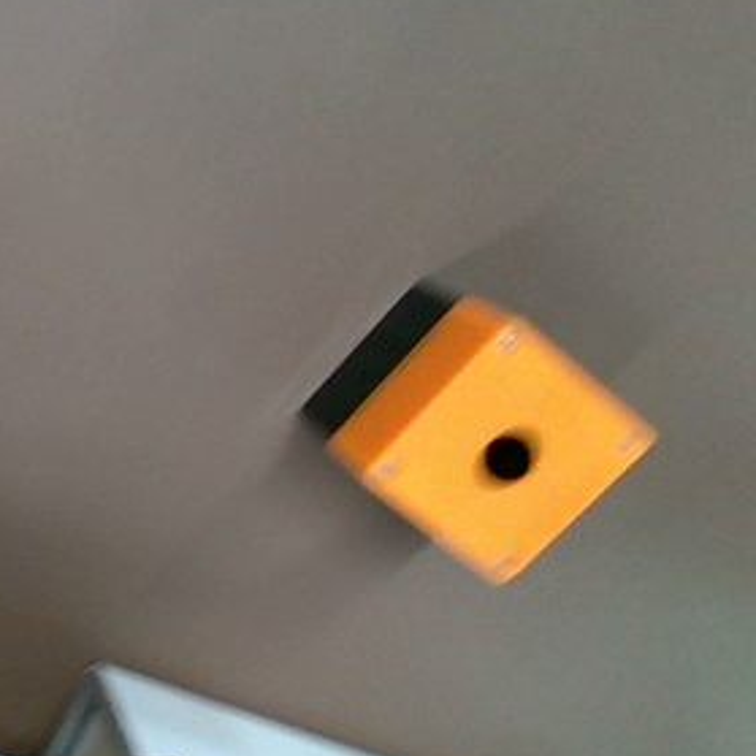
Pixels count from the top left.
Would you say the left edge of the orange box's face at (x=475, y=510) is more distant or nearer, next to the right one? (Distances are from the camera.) nearer
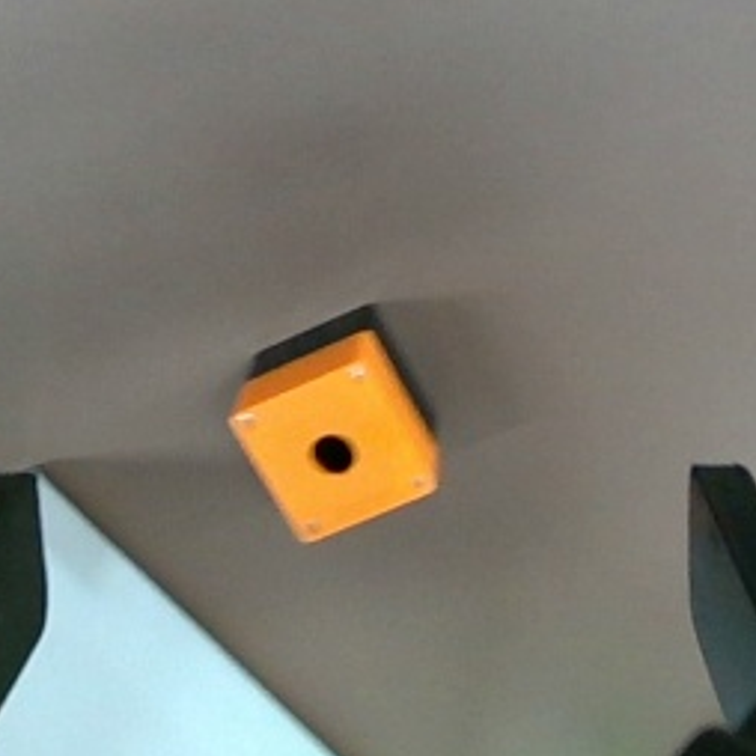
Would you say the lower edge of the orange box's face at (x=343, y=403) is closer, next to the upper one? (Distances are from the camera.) no
